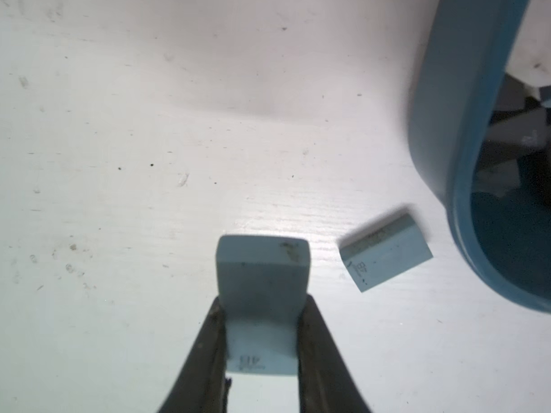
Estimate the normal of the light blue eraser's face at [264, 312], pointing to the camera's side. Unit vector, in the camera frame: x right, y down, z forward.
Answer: (0.03, 0.59, -0.81)
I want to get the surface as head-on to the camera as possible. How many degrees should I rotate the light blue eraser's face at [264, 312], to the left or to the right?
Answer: 0 degrees.
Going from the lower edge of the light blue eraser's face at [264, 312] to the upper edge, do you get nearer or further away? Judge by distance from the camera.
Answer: Nearer.
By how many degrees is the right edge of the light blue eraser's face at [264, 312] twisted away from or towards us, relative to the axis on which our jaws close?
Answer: 0 degrees.
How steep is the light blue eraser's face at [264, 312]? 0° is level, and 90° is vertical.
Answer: 7 degrees.
